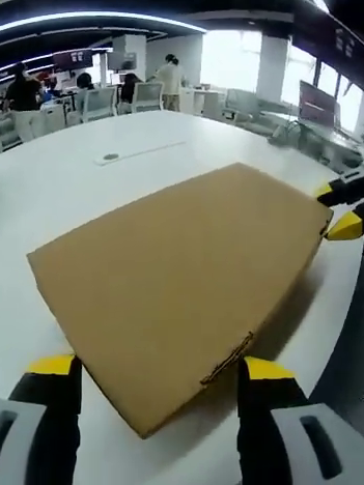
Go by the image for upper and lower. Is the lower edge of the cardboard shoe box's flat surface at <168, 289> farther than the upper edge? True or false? false
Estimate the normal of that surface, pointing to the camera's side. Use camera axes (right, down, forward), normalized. x=0.07, y=-0.73, z=-0.68
